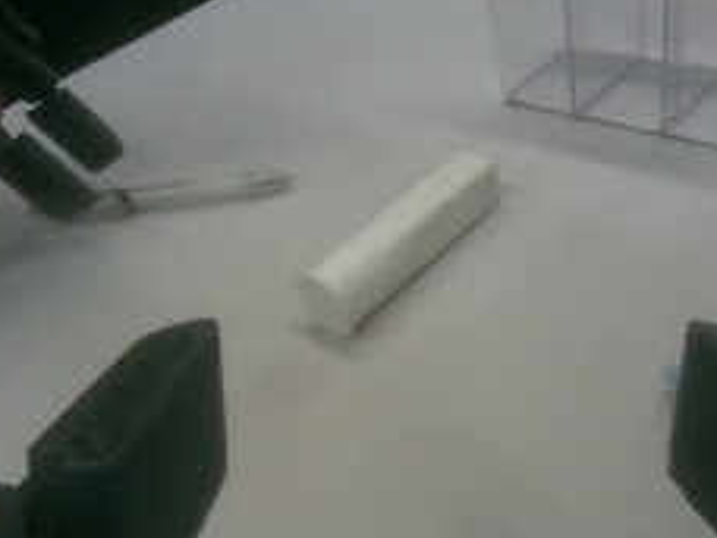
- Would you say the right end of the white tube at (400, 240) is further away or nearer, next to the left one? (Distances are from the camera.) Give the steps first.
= Ends: right (491, 161); left (311, 317)
Axis, left to right (right, down, forward): (0.67, -0.57, 0.48)
Result: Further away.
